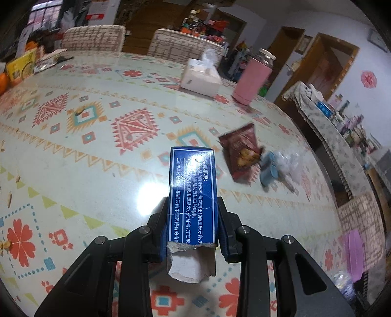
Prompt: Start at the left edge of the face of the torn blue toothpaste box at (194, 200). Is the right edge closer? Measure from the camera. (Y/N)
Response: N

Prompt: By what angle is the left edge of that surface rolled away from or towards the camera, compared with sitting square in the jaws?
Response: towards by 8 degrees

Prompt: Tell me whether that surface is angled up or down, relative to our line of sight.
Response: up

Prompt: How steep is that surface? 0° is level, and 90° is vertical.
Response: 14 degrees

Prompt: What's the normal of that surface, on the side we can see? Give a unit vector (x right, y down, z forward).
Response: (0.16, -0.53, -0.83)

